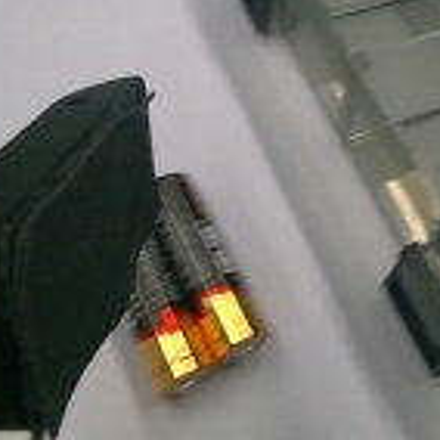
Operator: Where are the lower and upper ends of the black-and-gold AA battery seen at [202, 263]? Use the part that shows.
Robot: [241, 353] and [164, 176]
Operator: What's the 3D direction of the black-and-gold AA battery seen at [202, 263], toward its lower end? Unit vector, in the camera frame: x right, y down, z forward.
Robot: (0.39, 0.81, -0.43)
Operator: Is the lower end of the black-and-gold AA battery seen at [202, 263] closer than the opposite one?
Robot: yep
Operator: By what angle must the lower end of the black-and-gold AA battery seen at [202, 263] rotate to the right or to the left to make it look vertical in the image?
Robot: turn it 23 degrees left
